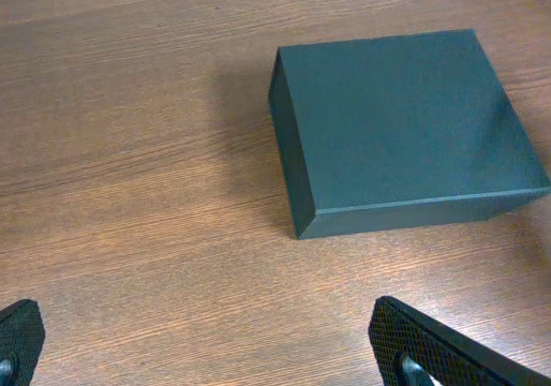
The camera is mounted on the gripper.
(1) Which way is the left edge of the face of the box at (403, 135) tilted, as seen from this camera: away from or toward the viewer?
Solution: Toward
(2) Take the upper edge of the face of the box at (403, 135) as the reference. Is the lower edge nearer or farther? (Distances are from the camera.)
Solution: Nearer
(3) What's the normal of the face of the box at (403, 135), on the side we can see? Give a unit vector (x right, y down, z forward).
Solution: (0.16, -0.37, -0.92)
